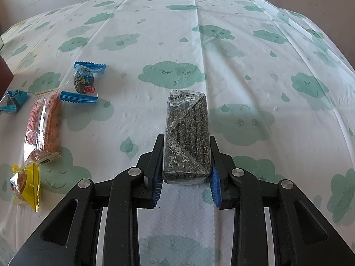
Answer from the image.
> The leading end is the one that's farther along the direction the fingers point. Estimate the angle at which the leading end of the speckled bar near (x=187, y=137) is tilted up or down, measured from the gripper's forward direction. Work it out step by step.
Ends: upper (x=189, y=90); lower (x=185, y=184)
Axis, lower to upper (right, down, forward): [0.08, -0.89, 0.45]
Fingers: [0.04, -0.46, 0.89]
Result: up by 36 deg
